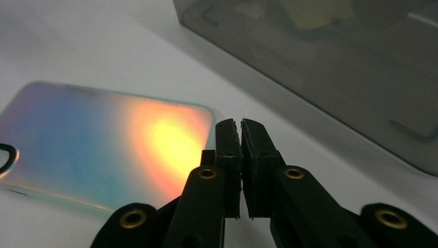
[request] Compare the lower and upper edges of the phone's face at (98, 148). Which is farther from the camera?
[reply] upper
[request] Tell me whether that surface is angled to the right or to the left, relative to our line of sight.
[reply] left
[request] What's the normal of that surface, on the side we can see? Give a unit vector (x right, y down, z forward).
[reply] x=-0.08, y=-0.50, z=-0.86
